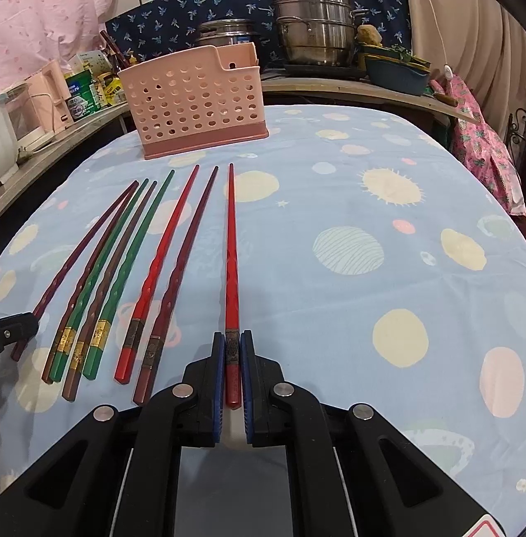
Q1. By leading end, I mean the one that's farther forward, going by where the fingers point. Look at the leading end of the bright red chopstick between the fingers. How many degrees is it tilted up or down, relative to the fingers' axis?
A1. up by 33°

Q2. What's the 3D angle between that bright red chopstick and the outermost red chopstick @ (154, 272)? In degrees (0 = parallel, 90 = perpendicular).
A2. 6°

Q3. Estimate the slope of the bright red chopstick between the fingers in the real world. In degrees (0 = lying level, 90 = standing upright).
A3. 2°

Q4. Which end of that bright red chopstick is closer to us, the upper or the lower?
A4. lower

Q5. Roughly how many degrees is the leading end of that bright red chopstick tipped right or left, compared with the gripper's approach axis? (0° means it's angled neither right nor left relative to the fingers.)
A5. left by 1°

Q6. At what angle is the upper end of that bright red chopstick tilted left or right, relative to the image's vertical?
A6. 0°

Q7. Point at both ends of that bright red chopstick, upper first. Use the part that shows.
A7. (231, 163) and (233, 409)

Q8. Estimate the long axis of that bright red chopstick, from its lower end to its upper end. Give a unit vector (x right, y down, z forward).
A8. x=-0.09, y=-0.72, z=0.69

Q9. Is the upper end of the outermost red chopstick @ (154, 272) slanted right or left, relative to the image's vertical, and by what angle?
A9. right by 19°

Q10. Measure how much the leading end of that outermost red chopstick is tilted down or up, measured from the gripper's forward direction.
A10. up by 35°

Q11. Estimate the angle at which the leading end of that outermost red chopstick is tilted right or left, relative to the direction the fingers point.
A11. right by 5°

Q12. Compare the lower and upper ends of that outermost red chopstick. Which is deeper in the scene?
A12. upper

